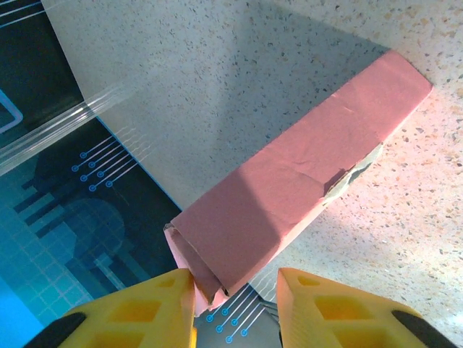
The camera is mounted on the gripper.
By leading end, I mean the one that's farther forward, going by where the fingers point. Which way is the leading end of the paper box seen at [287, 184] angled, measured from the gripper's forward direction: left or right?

right

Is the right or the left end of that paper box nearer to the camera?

left

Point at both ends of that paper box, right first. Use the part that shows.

[414, 68] and [174, 285]

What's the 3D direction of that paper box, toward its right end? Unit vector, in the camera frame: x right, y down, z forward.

x=0.73, y=-0.58, z=0.35

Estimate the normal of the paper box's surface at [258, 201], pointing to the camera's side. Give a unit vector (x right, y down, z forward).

x=0.06, y=-0.47, z=-0.88

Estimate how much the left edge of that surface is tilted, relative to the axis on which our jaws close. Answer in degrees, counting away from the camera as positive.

-4

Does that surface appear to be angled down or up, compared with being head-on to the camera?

up

